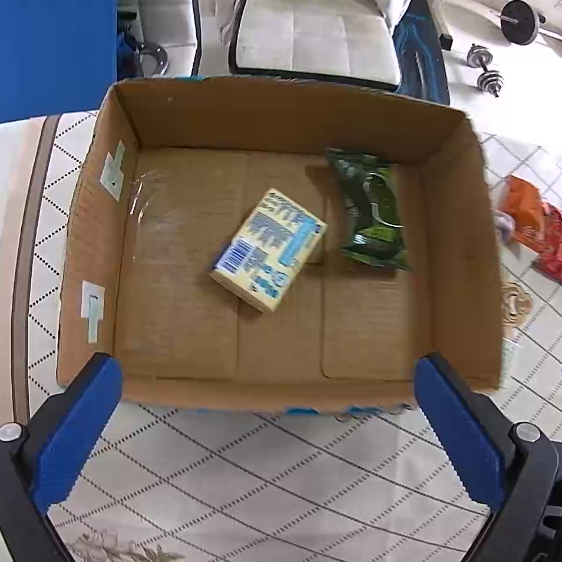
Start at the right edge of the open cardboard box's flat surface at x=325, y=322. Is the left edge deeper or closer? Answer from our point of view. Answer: Closer
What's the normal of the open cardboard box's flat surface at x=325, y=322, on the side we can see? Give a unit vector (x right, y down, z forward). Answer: x=0.11, y=-0.13, z=-0.99
